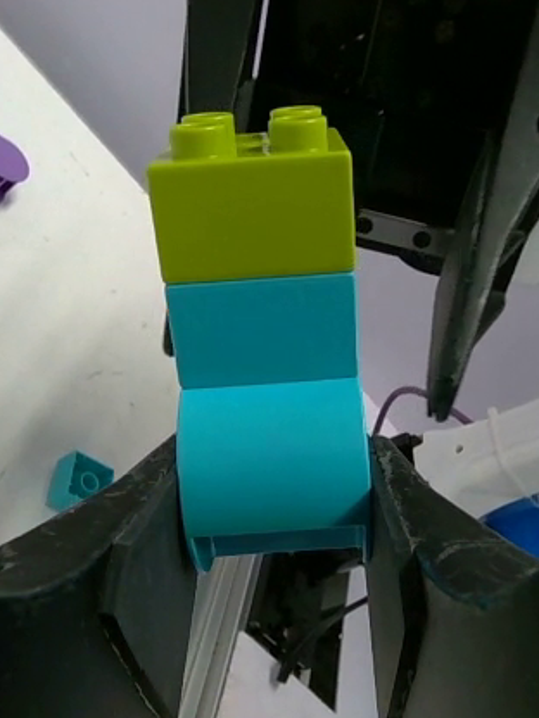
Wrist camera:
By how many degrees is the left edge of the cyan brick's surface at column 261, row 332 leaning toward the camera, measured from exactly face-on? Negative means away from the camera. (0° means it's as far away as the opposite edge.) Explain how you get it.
Normal (right, down, forward): [-0.03, 0.45, -0.89]
Result: -2
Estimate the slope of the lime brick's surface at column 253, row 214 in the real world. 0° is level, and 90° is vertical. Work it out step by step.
Normal (right, down, forward): [-0.03, 0.44, -0.90]
Up: [0.76, -0.43, -0.49]
Result: 77 deg
